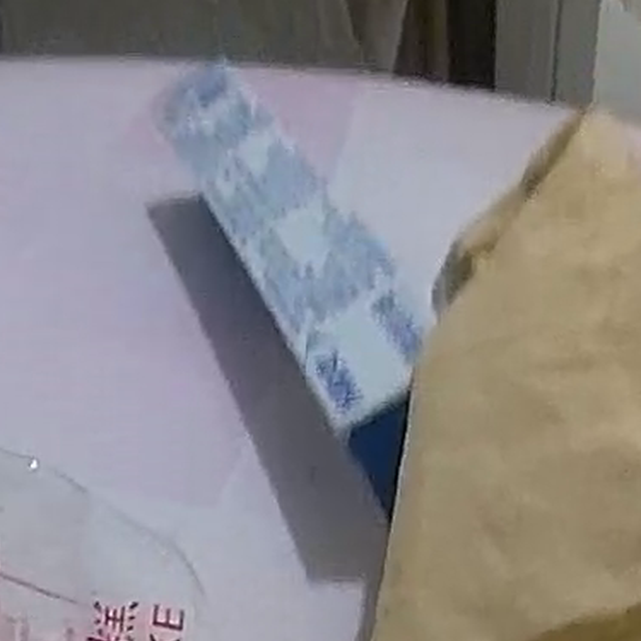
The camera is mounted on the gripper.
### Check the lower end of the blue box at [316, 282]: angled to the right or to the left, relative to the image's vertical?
to the right

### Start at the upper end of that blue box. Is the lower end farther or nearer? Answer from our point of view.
nearer

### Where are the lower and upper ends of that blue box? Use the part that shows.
[422, 505] and [192, 70]

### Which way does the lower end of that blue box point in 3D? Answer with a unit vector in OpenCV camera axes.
x=0.26, y=0.56, z=-0.78

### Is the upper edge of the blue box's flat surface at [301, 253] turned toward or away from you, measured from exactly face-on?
away from me

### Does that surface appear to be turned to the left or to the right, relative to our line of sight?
to the left

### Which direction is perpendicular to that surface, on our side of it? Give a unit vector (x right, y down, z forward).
x=-0.47, y=-0.64, z=-0.60

